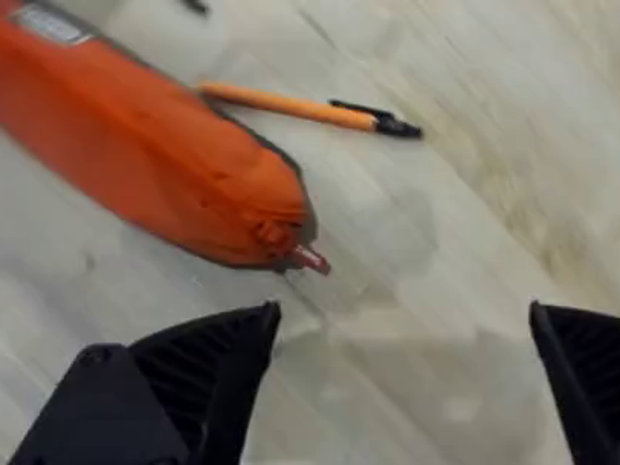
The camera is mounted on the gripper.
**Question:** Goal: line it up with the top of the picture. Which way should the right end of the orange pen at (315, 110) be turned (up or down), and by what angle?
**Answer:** Turn it up by 11°

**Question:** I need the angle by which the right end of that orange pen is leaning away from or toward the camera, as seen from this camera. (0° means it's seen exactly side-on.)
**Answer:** Toward by 4°

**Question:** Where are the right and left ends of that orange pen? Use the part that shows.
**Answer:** (423, 131) and (199, 88)

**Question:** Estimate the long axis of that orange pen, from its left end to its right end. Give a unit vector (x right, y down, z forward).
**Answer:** x=0.99, y=0.16, z=-0.05

